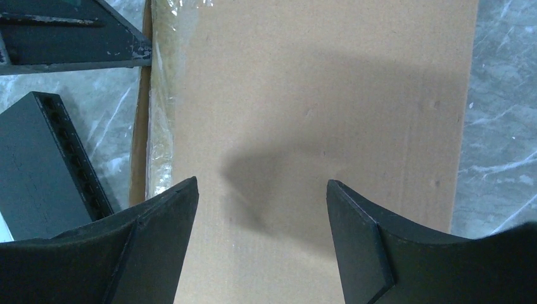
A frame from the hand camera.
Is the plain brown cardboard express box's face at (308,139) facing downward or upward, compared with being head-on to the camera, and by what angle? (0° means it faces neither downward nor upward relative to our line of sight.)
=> 2 deg downward.
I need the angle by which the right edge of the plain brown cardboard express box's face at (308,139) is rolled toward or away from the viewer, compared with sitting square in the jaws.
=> 13 deg toward the viewer.
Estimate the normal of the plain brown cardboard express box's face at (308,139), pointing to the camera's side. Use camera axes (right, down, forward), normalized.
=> x=-0.25, y=0.08, z=-0.96
